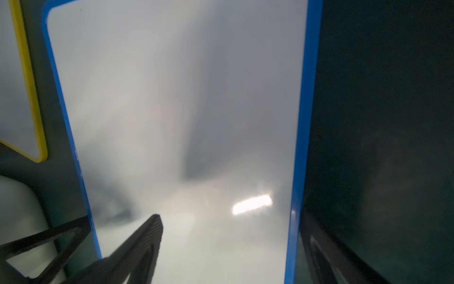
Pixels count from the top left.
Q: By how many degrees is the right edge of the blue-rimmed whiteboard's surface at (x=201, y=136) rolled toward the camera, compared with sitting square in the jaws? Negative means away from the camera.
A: 18
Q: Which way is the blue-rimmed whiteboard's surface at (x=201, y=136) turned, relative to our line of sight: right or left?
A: Left.
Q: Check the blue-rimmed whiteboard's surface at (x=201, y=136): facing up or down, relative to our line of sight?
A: Down.
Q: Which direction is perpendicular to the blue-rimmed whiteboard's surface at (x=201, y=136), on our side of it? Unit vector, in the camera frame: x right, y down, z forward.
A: (-0.31, 0.28, -0.91)
